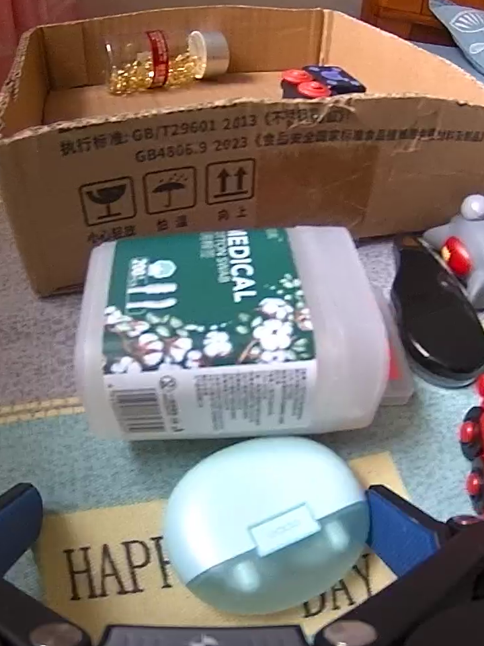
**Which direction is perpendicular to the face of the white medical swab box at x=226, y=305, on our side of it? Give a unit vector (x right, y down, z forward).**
[0.01, -0.67, -0.74]

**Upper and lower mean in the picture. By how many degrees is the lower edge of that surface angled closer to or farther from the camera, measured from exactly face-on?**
44 deg closer

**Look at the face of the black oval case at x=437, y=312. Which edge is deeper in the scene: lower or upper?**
upper

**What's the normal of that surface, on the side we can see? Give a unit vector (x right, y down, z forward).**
[0.05, -0.69, -0.72]

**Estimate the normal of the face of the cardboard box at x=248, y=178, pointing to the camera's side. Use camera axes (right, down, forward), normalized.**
[0.31, 0.69, -0.65]

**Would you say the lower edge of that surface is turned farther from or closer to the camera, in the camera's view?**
farther

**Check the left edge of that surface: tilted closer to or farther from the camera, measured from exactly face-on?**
closer

